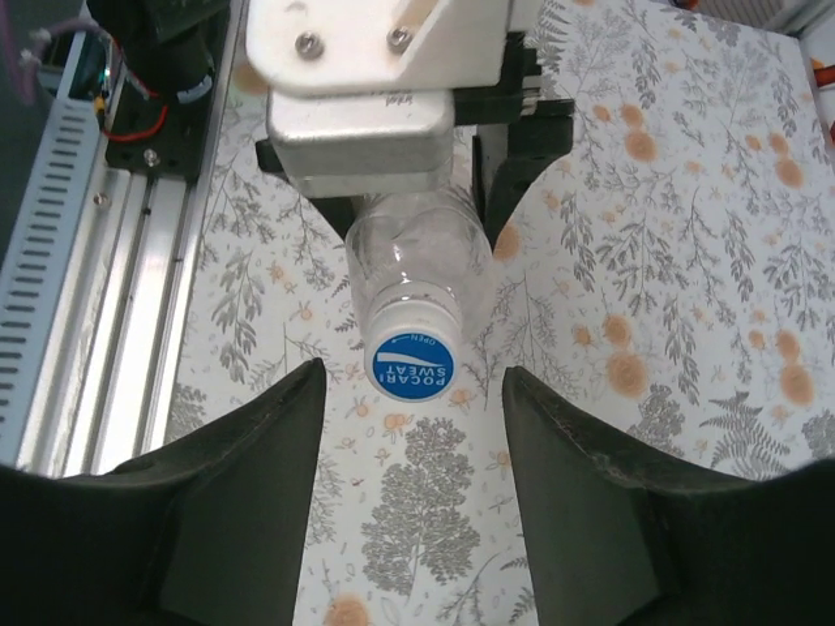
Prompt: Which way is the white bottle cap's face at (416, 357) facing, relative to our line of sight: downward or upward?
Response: downward

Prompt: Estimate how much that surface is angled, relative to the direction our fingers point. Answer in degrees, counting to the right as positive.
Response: 0

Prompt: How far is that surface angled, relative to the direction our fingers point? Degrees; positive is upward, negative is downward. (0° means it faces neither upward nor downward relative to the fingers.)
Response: 18

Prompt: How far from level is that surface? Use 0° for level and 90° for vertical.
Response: 51 deg

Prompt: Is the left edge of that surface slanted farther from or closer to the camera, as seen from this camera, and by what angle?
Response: 1 deg farther from the camera

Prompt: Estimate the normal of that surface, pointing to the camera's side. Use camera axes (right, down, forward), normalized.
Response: [-0.01, 0.52, -0.85]

